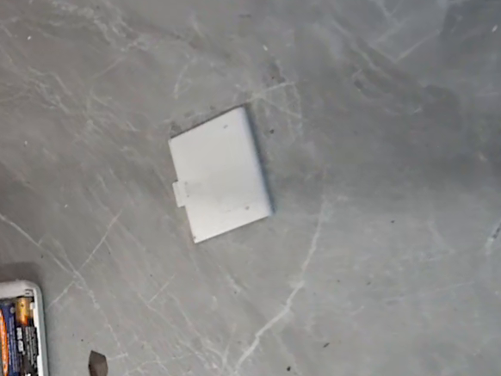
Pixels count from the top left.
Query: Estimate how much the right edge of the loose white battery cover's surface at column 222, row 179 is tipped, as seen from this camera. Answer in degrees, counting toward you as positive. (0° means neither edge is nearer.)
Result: 12
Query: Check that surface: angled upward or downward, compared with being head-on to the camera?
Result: up
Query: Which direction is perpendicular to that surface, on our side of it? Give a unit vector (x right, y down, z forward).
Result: x=-0.16, y=-0.16, z=-0.97
